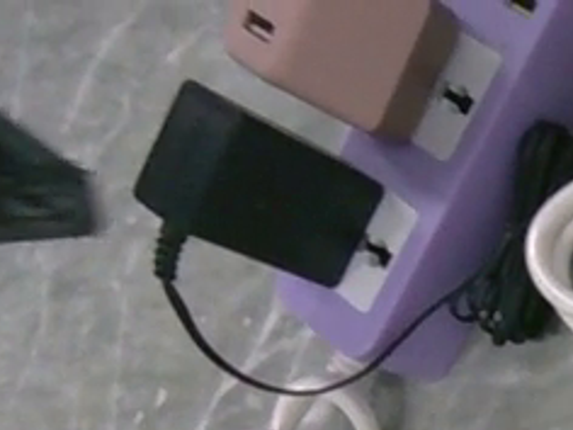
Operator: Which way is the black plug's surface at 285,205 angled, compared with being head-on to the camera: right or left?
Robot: Right.
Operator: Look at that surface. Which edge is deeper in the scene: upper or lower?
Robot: Lower.
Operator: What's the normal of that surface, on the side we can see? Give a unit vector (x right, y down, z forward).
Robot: x=0.37, y=0.26, z=-0.89
